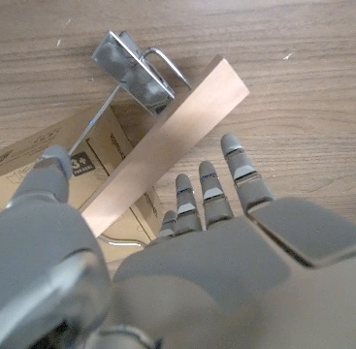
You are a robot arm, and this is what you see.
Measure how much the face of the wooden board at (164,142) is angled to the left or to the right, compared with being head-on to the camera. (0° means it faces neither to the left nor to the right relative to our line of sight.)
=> 3° to the right
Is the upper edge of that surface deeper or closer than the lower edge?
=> Closer
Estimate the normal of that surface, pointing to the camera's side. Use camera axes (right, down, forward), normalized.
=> (0.09, 0.58, -0.81)
